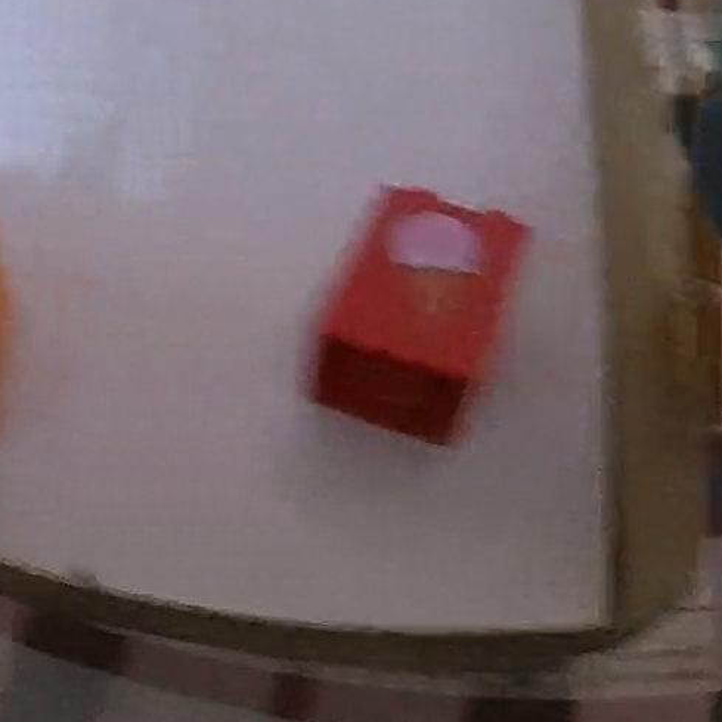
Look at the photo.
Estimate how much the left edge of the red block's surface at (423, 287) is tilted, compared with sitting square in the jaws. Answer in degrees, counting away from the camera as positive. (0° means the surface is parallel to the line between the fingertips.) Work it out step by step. Normal (right, down, forward): [0.08, -0.45, -0.89]
Line between the fingertips: [1.00, -0.02, 0.06]
Result: -2
